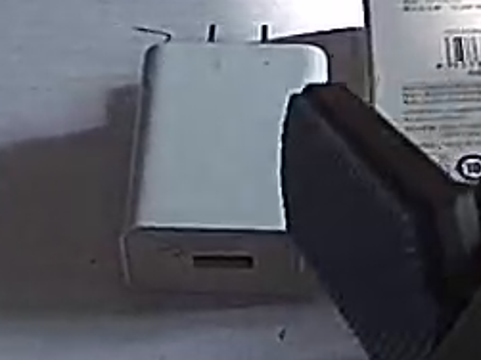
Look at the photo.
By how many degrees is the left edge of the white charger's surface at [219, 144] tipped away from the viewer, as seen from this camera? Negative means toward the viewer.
-2
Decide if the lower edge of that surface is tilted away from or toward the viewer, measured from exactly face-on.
Toward the viewer
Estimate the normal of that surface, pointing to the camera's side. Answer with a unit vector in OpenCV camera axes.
(0.04, -0.58, -0.82)
